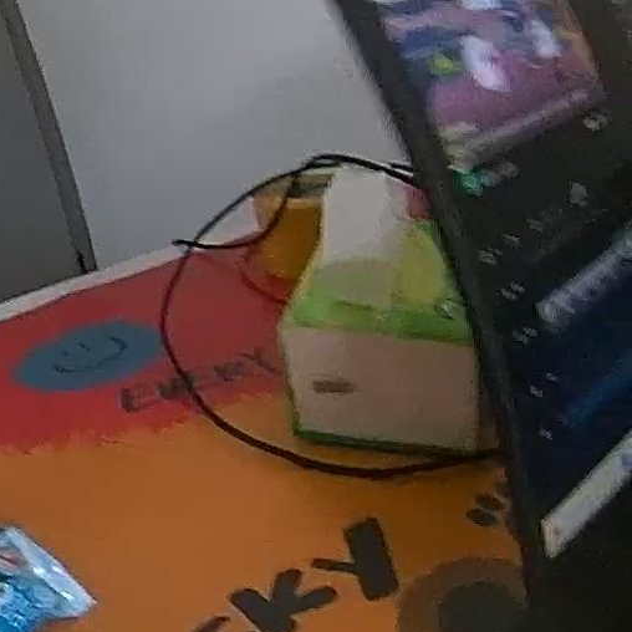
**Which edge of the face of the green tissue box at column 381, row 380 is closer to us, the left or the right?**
right

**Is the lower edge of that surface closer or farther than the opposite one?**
farther

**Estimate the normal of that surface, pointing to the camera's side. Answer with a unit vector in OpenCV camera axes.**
(-0.22, 0.43, -0.88)

